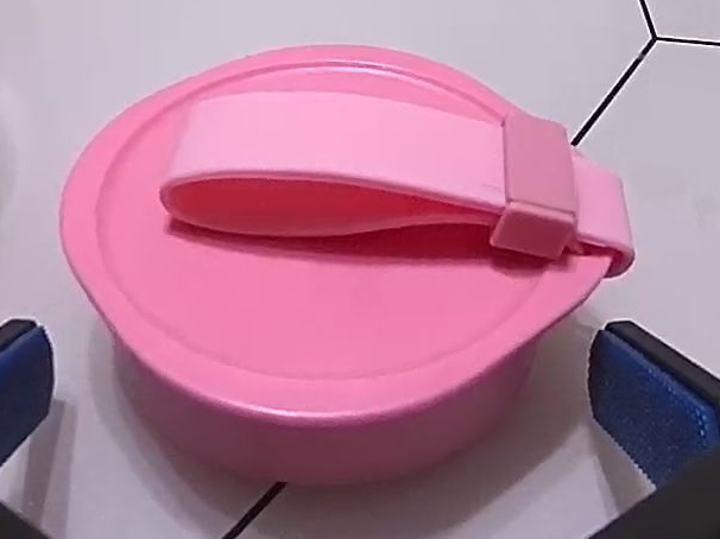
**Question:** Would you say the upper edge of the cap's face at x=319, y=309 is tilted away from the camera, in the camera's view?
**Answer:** Yes.

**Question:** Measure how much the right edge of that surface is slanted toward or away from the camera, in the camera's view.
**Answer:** Toward by 2°.

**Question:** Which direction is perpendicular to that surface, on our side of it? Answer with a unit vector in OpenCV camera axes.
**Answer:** (0.00, -0.67, -0.74)

